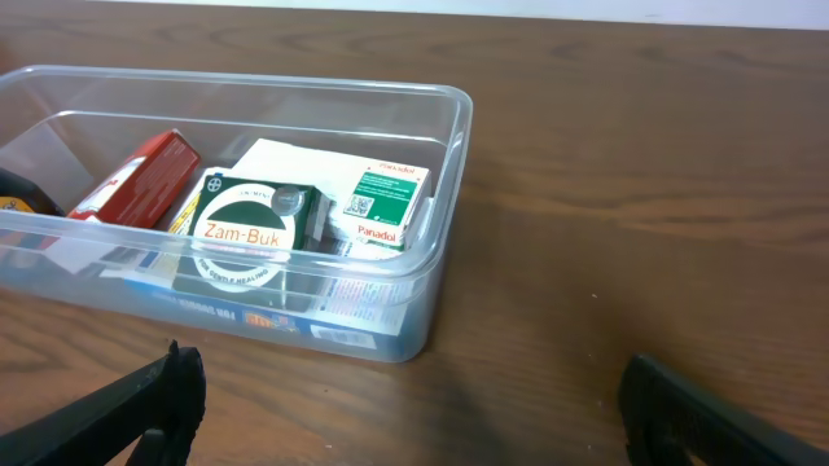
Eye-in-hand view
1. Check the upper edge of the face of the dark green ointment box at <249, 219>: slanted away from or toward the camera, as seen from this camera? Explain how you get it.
Normal (right, down, forward): x=-0.09, y=-0.37, z=-0.93
Result: Away
